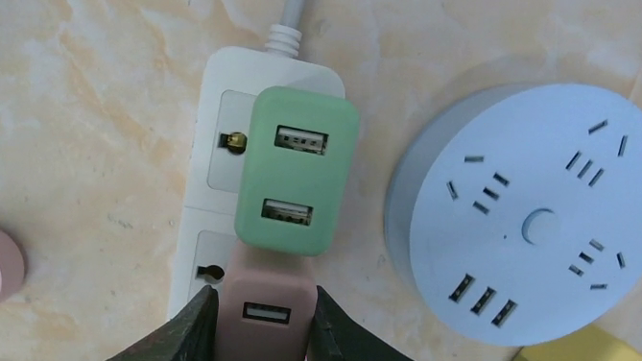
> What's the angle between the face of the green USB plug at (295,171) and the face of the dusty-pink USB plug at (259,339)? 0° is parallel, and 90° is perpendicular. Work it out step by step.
Normal (right, down, forward): (0.06, 0.16, -0.99)
Other normal: (0.08, 0.13, -0.99)
Result: 2°.
